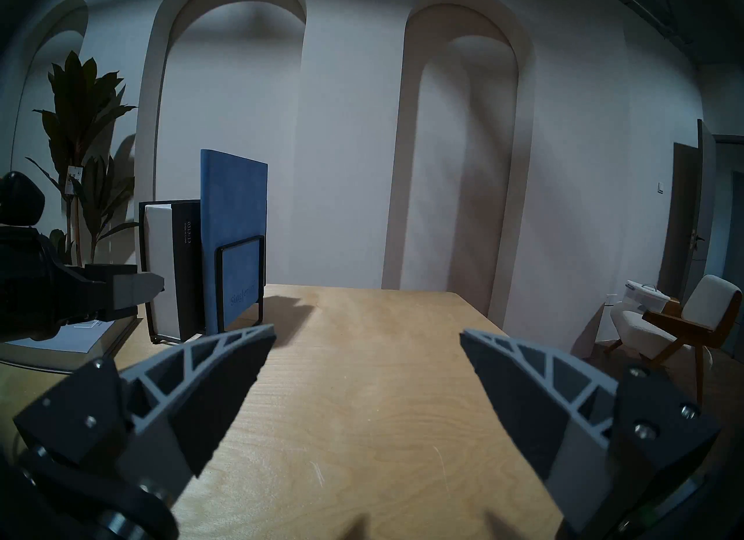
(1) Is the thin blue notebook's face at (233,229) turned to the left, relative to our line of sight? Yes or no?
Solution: No.
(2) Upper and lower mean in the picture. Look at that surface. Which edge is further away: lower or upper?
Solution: Lower.
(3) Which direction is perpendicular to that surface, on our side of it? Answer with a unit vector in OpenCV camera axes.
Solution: x=0.99, y=0.10, z=-0.02
